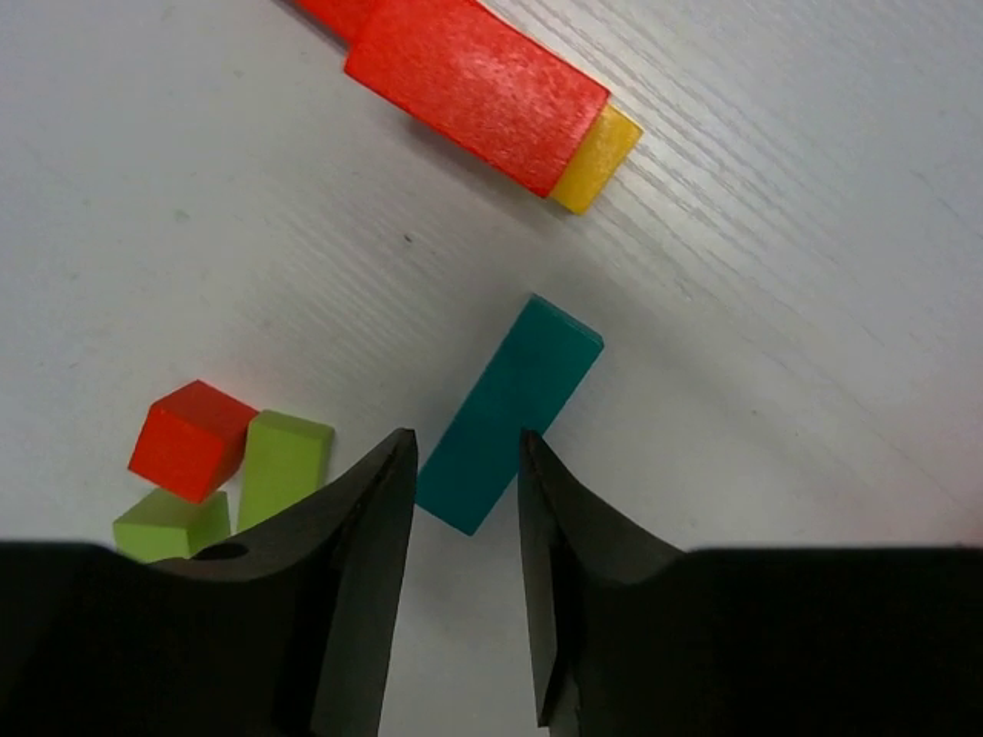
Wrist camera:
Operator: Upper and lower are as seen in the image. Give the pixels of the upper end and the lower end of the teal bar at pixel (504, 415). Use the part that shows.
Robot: (571, 316) and (435, 515)
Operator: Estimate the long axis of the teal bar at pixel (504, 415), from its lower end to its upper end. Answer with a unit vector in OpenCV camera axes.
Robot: [0.52, -0.80, -0.29]
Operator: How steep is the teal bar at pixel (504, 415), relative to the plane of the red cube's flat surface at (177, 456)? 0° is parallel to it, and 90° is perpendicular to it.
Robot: 3 deg
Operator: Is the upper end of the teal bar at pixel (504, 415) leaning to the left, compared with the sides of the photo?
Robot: no
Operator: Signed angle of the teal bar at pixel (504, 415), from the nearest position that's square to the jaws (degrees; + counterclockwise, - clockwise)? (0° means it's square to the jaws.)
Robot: -35
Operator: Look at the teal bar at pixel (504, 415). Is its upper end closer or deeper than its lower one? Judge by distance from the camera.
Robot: closer
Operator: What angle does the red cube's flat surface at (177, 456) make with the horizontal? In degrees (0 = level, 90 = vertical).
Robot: 2 deg
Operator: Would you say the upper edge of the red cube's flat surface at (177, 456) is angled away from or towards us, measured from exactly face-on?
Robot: towards us
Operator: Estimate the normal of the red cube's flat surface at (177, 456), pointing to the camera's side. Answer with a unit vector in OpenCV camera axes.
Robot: [-0.07, 0.25, -0.97]
